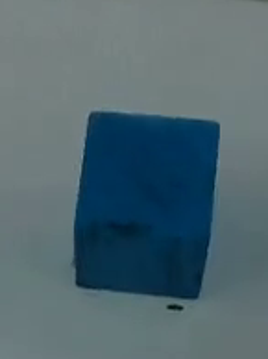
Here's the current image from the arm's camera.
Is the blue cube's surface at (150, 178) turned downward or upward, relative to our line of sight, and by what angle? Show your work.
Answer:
Normal (right, down, forward): [0.02, -0.51, -0.86]
Result: up by 31 degrees
